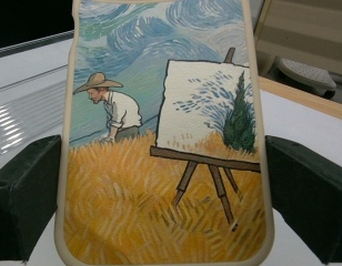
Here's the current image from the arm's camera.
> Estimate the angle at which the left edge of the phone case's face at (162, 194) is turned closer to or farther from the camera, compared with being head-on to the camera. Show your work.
Normal (right, down, forward): (0.10, -0.14, -0.99)
Result: closer to the camera by 4 degrees
